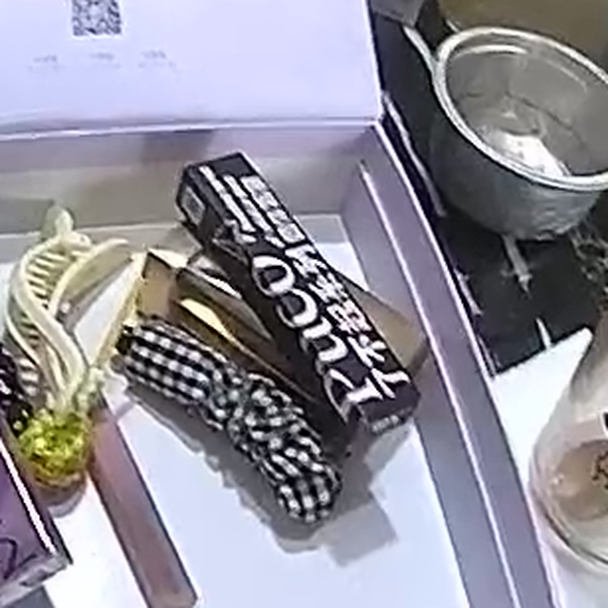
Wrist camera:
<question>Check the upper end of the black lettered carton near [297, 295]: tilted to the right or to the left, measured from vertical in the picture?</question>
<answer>left</answer>
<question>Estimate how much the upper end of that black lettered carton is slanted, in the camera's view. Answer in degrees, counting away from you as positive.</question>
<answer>27</answer>
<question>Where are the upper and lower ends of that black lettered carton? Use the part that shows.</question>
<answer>[190, 166] and [400, 427]</answer>
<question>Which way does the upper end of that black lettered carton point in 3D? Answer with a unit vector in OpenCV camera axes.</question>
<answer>[-0.57, -0.70, 0.43]</answer>
